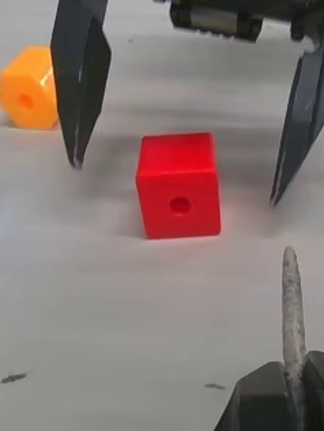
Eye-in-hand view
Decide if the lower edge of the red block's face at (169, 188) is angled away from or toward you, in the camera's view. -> away from me
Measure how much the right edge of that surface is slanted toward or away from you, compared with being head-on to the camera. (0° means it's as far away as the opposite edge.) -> toward me by 3 degrees
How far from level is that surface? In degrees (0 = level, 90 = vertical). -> 87 degrees
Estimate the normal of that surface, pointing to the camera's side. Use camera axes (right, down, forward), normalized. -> (-0.06, 0.56, -0.83)
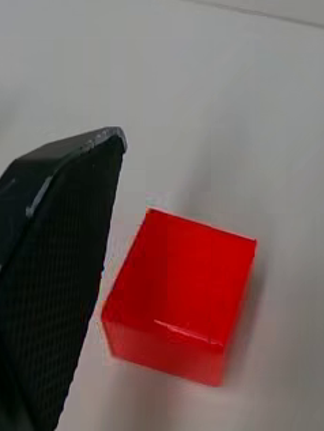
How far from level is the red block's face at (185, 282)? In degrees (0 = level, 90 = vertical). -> 7 degrees
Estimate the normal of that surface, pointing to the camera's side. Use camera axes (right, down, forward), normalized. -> (-0.02, -0.46, -0.89)
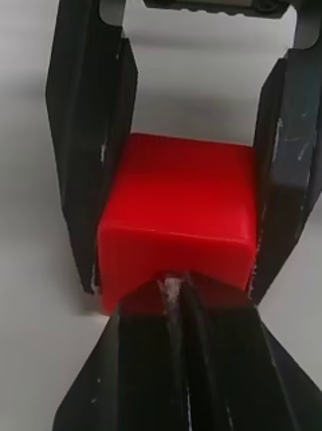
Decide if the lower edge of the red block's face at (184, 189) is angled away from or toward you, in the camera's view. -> toward me
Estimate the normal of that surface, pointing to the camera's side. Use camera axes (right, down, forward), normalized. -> (0.04, -0.71, -0.70)
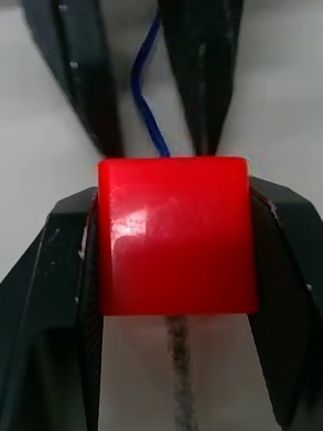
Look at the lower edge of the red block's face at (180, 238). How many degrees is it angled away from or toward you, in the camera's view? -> toward me by 6 degrees
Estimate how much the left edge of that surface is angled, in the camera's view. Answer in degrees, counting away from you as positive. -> -4
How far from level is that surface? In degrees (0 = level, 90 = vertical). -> 6 degrees
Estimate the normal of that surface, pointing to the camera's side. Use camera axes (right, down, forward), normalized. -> (0.04, -0.15, -0.99)
